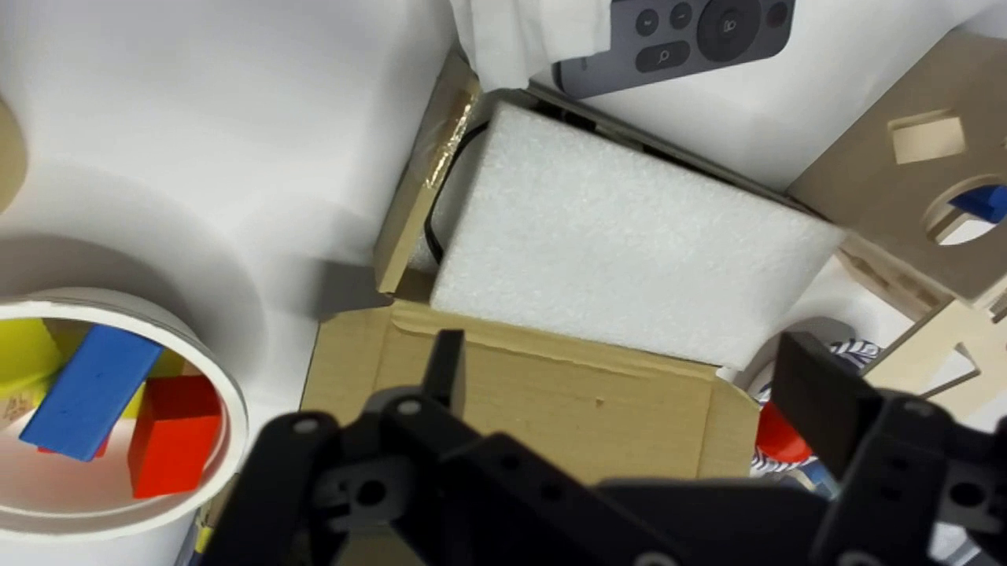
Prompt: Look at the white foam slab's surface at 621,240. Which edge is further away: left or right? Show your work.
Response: Normal (right, down, forward): (0.22, 0.49, -0.84)
Result: the right edge

